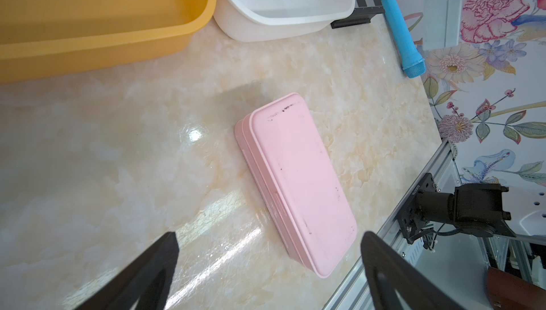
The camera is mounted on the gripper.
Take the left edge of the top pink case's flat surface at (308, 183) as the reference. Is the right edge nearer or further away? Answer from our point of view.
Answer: Further away
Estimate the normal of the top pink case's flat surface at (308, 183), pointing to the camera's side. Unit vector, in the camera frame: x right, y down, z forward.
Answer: (0.52, -0.07, -0.85)
